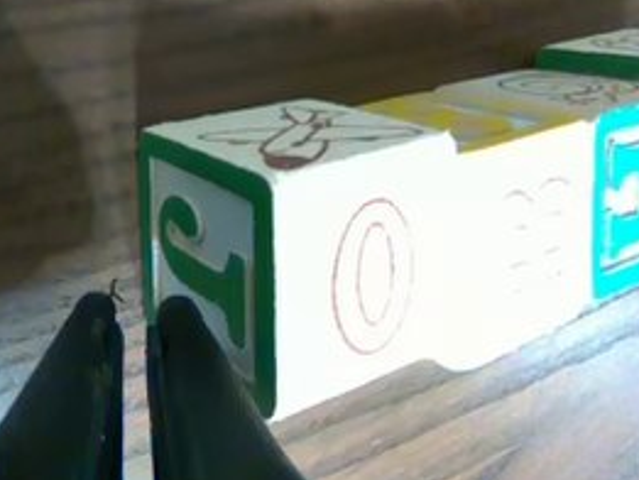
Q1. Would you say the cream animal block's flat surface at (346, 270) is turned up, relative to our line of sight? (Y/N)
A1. N

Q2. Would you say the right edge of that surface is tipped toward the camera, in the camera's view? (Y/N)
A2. N

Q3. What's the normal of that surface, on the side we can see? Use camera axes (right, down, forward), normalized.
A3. [0.66, 0.27, -0.71]

